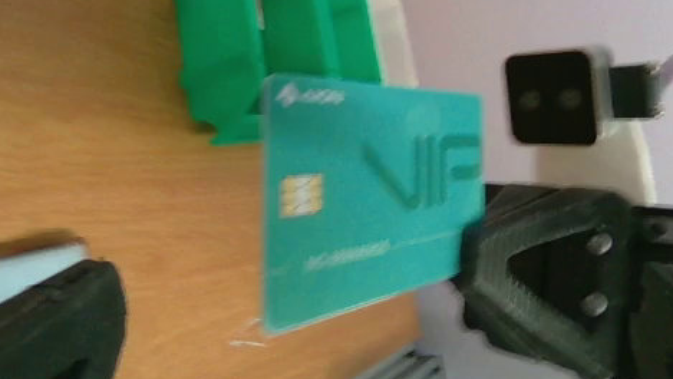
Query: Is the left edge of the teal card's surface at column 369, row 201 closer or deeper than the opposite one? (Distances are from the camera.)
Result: Closer.
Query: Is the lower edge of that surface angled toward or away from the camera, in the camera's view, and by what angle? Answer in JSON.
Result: {"direction": "away", "degrees": 5}
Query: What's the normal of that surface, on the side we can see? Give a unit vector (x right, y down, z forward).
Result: x=0.65, y=0.05, z=-0.76
